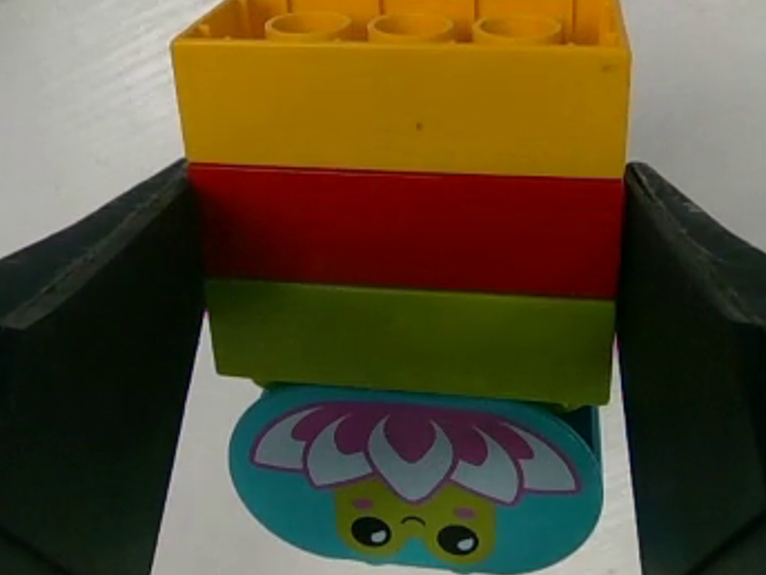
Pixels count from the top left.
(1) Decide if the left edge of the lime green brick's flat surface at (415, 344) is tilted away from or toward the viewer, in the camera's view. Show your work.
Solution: Normal (right, down, forward): x=-0.18, y=0.56, z=-0.81
Result: away from the viewer
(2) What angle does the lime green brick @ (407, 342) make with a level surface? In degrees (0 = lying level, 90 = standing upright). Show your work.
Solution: Ends: right (612, 359); left (201, 325)
Axis, left to right (right, down, forward): x=0.98, y=0.08, z=-0.17
Up: x=-0.17, y=0.26, z=-0.95
Result: 0 degrees
